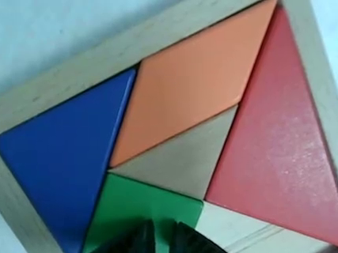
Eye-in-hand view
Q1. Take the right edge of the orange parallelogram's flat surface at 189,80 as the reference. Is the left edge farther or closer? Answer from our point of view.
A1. closer

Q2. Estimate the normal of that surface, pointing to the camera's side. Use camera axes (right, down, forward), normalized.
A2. (0.21, 0.04, -0.98)

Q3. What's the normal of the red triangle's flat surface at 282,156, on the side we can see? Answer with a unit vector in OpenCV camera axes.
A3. (0.22, 0.05, -0.97)

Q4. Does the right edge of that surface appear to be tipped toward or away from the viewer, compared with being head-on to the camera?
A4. away

